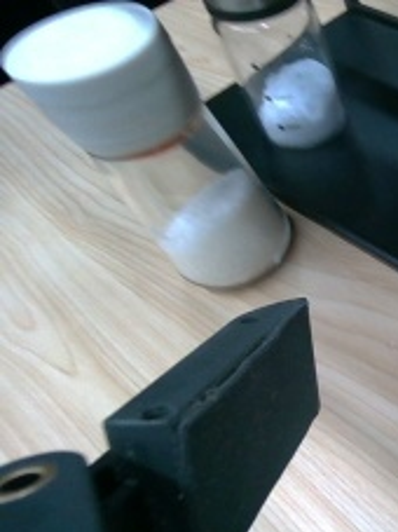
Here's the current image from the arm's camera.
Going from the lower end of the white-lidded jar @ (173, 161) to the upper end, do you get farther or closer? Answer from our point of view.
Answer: Closer.
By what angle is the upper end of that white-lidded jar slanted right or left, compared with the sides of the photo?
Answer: Left by 37 degrees.
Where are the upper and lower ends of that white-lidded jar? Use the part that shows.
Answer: (61, 13) and (259, 276)
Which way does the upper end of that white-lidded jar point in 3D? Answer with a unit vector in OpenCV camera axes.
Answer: x=-0.46, y=-0.60, z=-0.65
